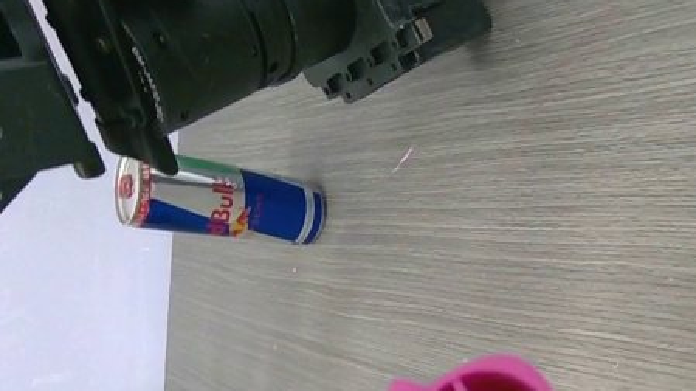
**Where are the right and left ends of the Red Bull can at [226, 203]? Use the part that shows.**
[325, 211] and [115, 195]

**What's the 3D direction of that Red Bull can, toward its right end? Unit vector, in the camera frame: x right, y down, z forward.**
x=0.86, y=0.07, z=0.51

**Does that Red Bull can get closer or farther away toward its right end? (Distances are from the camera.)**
Farther away.

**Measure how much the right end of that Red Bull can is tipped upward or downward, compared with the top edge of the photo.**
4 degrees down.

